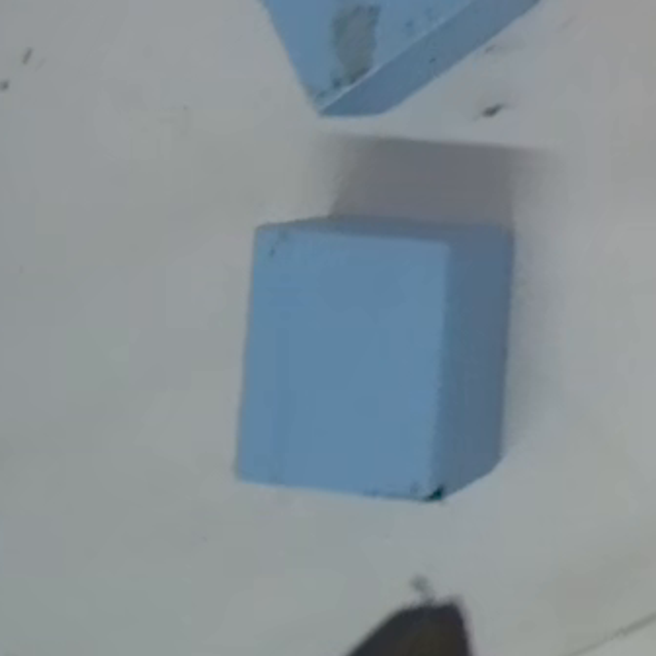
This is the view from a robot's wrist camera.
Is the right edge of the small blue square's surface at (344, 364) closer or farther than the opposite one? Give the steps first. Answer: Normal (right, down, forward): [-0.58, 0.14, -0.81]
Result: Closer
